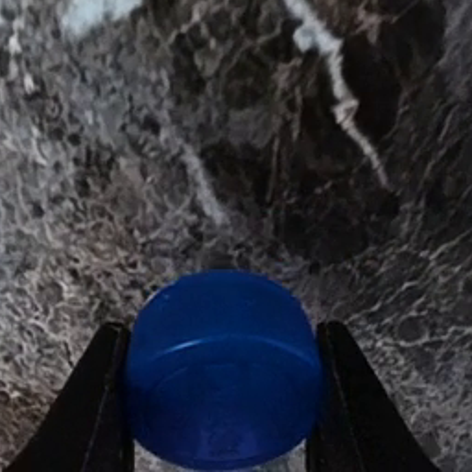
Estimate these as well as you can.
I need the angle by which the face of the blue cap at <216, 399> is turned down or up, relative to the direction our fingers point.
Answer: Up by 23°
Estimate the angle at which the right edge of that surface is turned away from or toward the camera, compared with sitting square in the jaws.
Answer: Away by 1°
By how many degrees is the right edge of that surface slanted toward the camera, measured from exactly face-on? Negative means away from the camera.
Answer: -1
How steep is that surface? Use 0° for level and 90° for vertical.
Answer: 10°
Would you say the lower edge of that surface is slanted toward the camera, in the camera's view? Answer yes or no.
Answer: No
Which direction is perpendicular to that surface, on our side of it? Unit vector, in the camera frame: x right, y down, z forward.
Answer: x=0.04, y=0.35, z=-0.93
